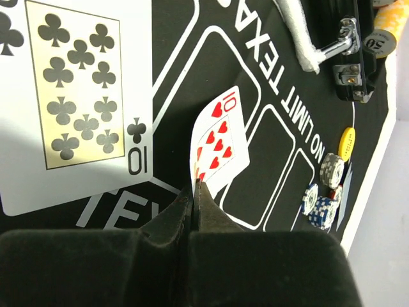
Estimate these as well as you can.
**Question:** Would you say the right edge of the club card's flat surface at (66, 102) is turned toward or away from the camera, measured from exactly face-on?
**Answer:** Away.

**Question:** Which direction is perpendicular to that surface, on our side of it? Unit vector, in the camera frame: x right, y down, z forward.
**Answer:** (0.70, 0.22, -0.68)

